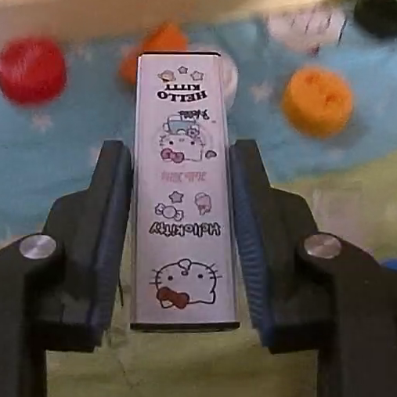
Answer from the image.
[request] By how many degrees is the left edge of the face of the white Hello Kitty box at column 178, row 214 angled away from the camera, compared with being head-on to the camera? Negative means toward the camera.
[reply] 0
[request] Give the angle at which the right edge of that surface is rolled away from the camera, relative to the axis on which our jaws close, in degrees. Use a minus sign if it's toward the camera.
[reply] 0
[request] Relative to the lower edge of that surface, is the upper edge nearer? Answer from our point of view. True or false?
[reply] false
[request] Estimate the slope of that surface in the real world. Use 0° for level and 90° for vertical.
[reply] 7°
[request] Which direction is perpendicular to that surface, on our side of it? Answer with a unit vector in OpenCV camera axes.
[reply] [0.04, -0.32, -0.95]
